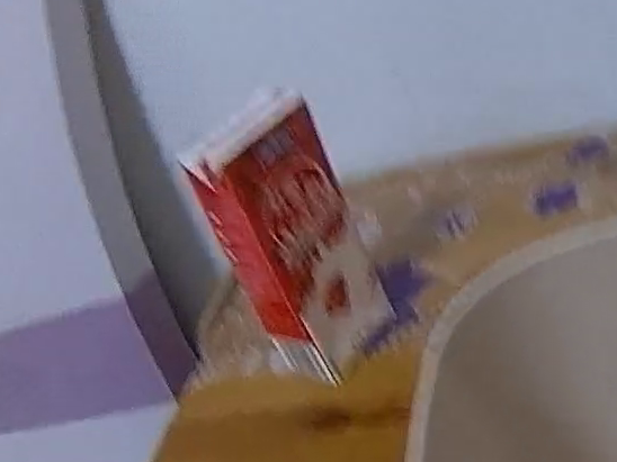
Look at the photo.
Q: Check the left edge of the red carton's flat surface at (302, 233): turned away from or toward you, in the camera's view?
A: toward me
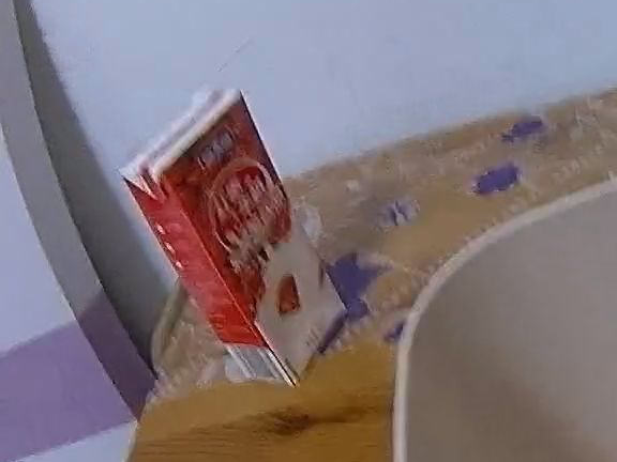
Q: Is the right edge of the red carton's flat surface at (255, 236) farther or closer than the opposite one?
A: farther
